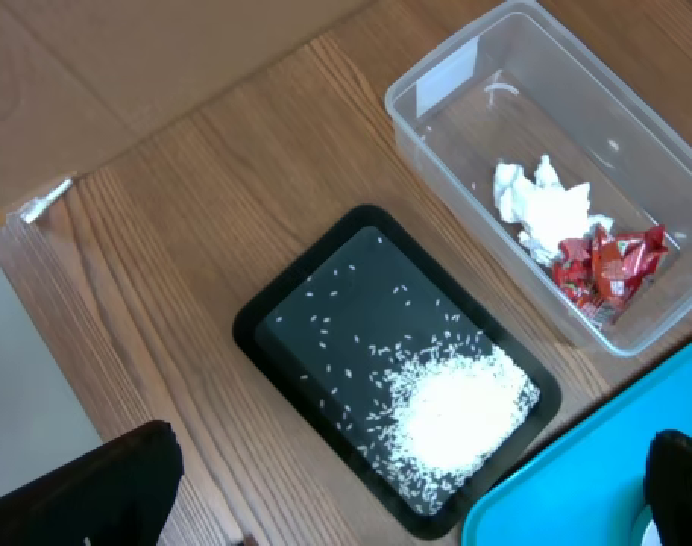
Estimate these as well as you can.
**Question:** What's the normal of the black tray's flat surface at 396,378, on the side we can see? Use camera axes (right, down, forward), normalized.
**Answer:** (-0.11, -0.22, -0.97)

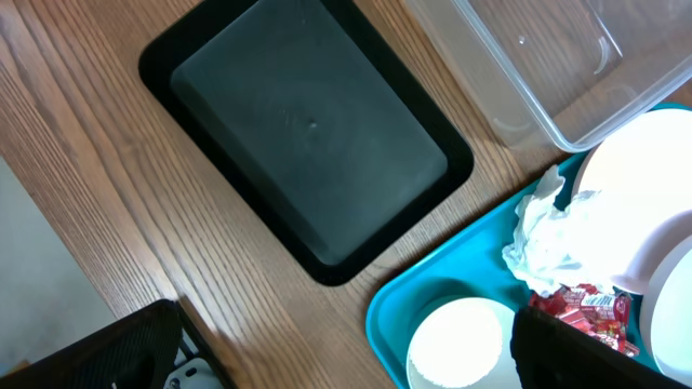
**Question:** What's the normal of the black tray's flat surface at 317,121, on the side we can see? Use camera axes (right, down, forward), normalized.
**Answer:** (0.05, 0.03, -1.00)

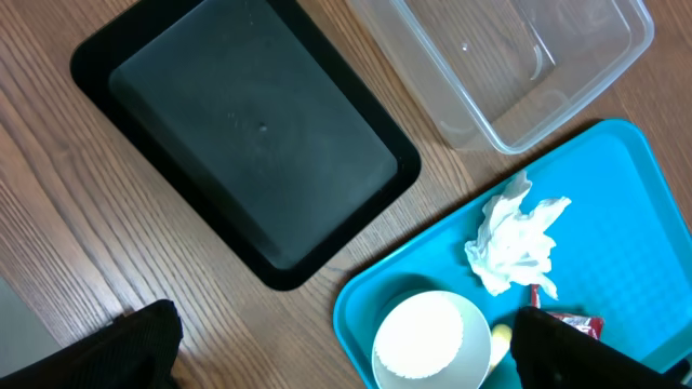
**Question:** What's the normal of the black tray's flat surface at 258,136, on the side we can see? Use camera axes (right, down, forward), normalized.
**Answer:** (0.16, 0.02, -0.99)

